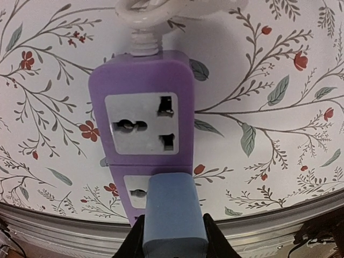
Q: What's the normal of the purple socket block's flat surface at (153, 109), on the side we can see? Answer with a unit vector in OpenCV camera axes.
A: x=-0.02, y=0.50, z=-0.87
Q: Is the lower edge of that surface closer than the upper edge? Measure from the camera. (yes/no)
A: no
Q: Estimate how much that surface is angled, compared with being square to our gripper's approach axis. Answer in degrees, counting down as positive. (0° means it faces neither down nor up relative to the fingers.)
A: 5
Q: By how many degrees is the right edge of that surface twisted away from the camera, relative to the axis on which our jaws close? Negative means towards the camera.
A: -2
